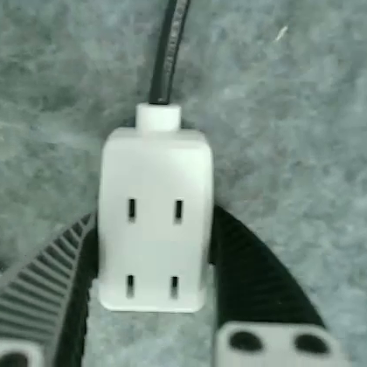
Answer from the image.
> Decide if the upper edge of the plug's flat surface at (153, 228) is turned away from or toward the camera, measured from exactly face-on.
Toward.
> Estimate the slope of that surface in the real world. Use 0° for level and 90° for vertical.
6°.
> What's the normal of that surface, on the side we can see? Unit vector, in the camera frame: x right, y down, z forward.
x=0.01, y=0.29, z=-0.96
